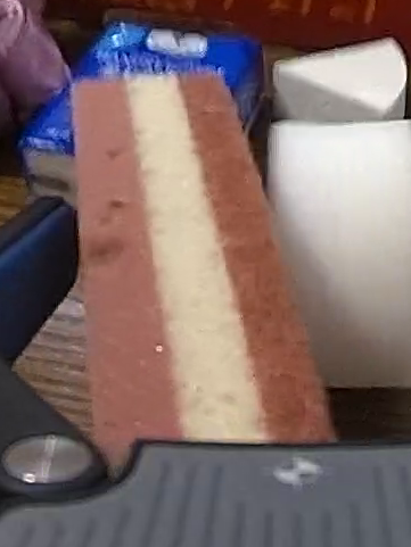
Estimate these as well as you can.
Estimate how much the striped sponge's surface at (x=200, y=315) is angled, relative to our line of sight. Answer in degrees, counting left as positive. 11
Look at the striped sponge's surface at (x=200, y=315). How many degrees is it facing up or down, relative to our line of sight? 41° up
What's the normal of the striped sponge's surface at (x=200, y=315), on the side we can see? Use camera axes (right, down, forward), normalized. [-0.14, -0.68, -0.72]
